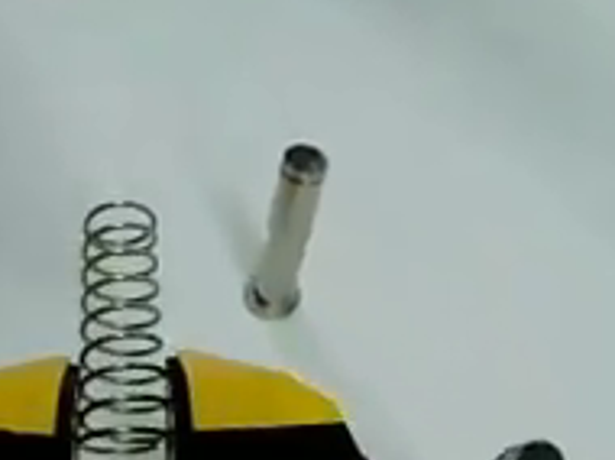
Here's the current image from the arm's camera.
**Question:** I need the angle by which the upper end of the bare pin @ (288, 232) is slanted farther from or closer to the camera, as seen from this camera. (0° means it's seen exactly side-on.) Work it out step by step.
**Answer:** Ends: upper (308, 145); lower (265, 317)
Axis, lower to upper (right, down, forward): x=0.17, y=-0.64, z=-0.75
Result: 50° closer to the camera

